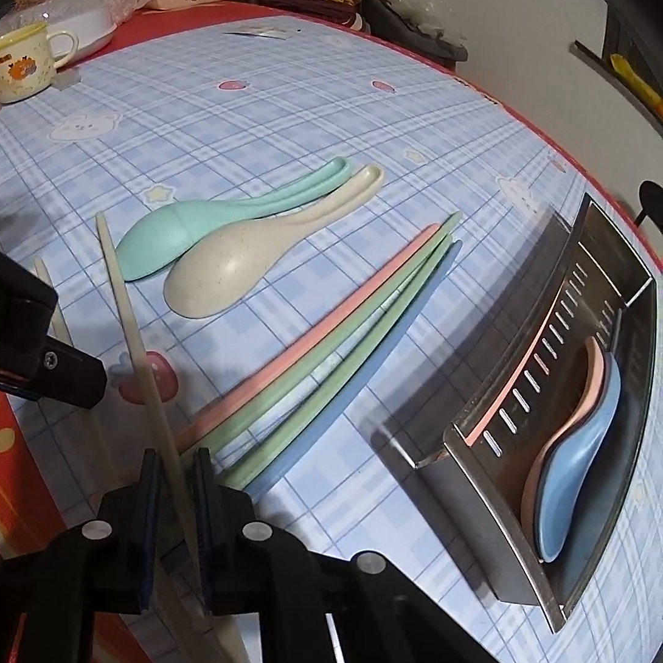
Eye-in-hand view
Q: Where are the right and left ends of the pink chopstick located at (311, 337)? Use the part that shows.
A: (438, 223) and (176, 445)
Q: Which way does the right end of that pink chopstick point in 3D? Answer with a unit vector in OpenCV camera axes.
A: [0.65, -0.55, 0.51]
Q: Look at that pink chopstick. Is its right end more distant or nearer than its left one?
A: more distant
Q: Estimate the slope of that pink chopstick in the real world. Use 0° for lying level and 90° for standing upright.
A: 0°
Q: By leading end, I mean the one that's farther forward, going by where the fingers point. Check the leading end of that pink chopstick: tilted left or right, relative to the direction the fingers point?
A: right
